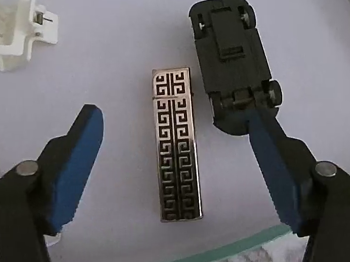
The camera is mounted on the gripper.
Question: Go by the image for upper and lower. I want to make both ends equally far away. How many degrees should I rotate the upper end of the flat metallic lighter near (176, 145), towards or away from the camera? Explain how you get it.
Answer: Ends: upper (170, 68); lower (182, 221)
Axis, lower to upper (right, down, forward): x=-0.07, y=-0.99, z=0.10
Result: turn it 3° towards the camera

